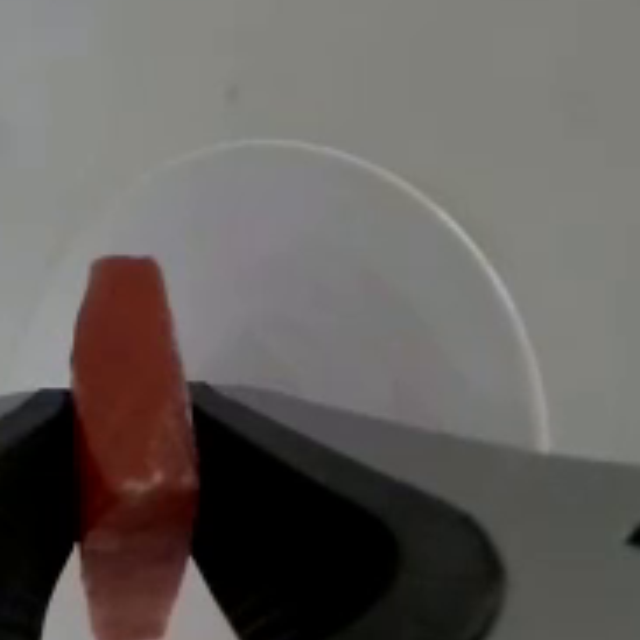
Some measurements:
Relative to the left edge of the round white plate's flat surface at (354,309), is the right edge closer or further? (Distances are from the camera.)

closer

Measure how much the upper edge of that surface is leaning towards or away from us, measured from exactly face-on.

2° away from us

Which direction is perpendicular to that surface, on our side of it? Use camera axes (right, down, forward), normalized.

(-0.42, -0.02, -0.91)

